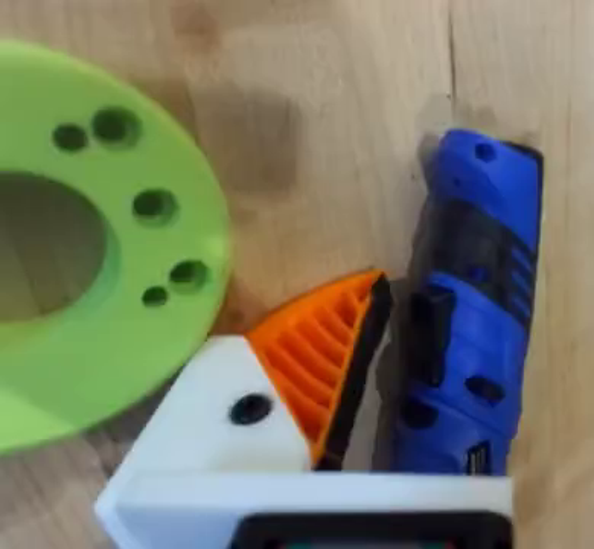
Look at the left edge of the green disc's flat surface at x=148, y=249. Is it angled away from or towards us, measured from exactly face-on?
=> towards us
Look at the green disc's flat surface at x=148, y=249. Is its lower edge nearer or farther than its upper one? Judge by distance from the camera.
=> farther
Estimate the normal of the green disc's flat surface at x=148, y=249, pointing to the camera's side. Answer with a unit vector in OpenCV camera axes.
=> (0.38, 0.23, -0.90)
